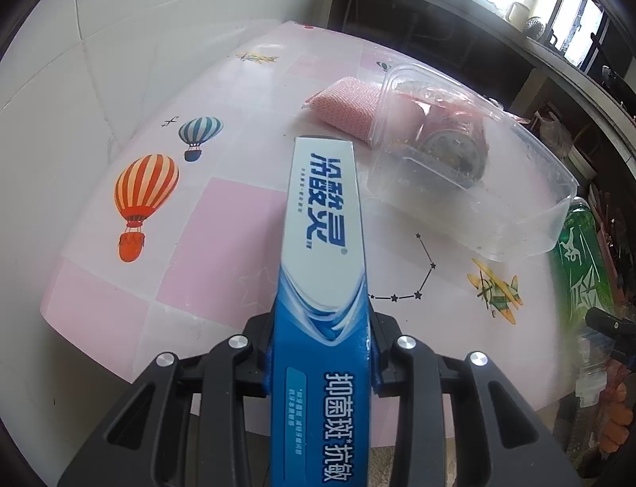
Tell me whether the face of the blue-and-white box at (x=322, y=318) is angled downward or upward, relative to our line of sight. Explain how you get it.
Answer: Normal (right, down, forward): (0.06, -0.50, -0.87)
Result: Up
